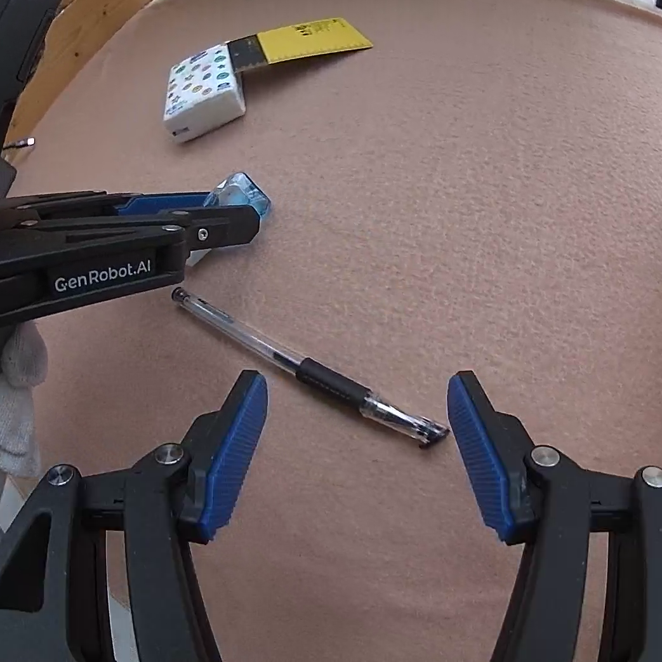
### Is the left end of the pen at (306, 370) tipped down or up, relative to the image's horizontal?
Up.

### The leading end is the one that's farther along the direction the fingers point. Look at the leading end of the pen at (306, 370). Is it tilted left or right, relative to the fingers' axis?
Left.

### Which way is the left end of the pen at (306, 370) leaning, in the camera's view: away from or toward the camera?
Away.

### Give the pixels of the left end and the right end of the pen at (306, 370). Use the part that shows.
(173, 290) and (444, 440)

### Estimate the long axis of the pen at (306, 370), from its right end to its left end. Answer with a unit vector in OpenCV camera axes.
(-0.83, -0.41, 0.39)

